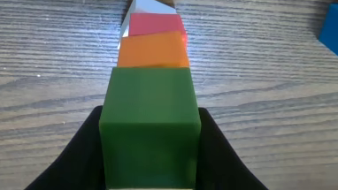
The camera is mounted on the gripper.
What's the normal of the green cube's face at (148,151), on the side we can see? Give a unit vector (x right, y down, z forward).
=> [0.02, 0.50, -0.87]
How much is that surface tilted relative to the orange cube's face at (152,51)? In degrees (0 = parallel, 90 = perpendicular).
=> 81 degrees.
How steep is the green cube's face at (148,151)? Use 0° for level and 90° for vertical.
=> 7 degrees.
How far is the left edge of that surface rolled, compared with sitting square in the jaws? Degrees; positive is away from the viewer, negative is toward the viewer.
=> 1
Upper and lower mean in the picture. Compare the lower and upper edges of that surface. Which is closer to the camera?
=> The upper edge.
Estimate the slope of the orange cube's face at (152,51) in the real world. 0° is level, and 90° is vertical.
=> 87 degrees.
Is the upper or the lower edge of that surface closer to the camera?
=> The lower edge.
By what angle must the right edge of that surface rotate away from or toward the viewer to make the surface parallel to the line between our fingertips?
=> Turn it away from the viewer by 4 degrees.
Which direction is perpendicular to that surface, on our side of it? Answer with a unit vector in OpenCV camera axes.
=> [-0.02, -0.78, -0.63]
